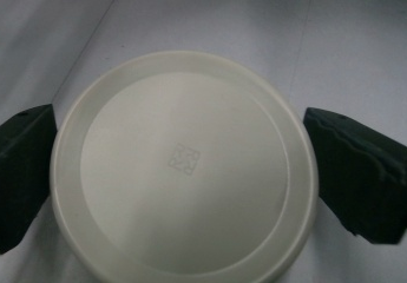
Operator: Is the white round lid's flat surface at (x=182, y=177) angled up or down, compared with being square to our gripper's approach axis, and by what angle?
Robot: Up by 38°.
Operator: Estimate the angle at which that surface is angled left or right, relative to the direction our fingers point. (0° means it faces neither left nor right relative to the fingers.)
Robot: Left by 1°.
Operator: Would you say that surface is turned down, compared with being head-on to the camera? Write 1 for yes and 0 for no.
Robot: 0
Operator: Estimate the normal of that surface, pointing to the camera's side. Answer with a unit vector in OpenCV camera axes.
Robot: (0.14, -0.36, -0.92)
